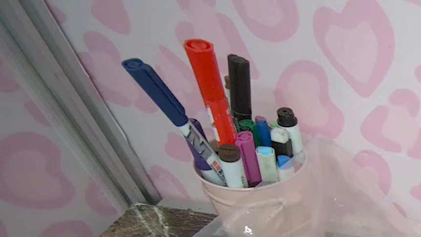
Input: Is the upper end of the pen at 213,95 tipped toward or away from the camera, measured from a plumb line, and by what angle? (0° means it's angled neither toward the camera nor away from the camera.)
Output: 6° toward
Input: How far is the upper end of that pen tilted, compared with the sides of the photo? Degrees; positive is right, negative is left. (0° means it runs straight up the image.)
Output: -17
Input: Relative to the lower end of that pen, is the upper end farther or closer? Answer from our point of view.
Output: closer
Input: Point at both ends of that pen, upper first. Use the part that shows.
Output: 196,39 and 229,144
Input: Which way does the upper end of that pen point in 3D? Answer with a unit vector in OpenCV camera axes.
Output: x=-0.17, y=-0.85, z=-0.49
